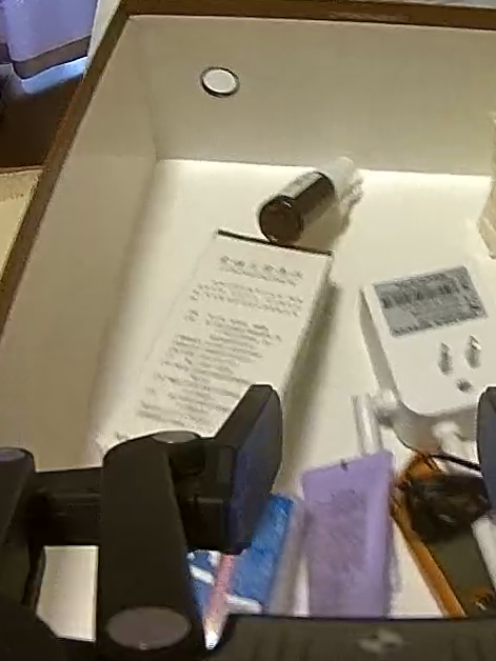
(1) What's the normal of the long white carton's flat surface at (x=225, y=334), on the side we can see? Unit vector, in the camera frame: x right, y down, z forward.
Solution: x=0.01, y=-0.74, z=-0.67
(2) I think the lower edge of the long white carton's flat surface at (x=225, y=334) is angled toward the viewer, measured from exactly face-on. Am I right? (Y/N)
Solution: Y
